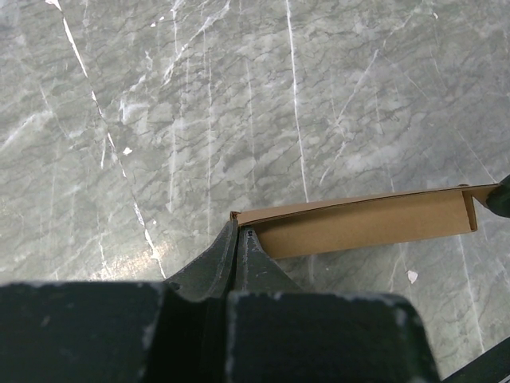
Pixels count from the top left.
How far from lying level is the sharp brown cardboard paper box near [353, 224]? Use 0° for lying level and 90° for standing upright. 2 degrees.
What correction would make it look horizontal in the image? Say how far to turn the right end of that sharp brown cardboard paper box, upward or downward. Turn it down by 6 degrees.
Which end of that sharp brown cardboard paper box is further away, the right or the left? Right.
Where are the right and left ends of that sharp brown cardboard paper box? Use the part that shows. [503, 208] and [232, 236]
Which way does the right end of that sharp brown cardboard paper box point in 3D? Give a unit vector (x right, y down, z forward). (0.98, -0.08, 0.17)
